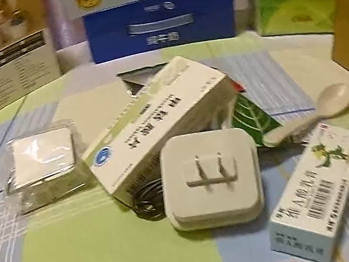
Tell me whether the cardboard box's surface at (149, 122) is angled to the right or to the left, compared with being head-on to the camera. left
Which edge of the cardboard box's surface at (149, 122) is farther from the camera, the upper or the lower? upper
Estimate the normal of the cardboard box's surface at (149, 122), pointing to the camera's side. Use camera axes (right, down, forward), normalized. x=-0.51, y=-0.57, z=-0.65
